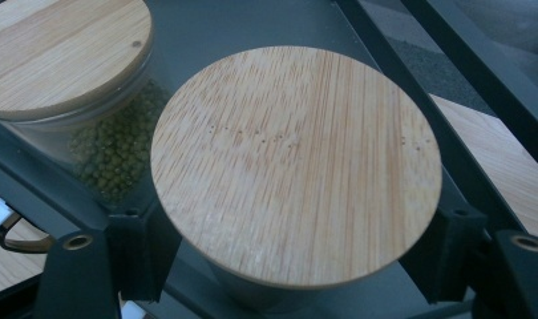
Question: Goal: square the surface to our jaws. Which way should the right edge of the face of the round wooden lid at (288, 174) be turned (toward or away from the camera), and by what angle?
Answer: 0 deg.

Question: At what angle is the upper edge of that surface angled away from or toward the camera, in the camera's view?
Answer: 26 deg away from the camera.

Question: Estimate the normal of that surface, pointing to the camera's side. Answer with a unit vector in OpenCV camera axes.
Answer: [0.04, -0.48, -0.87]

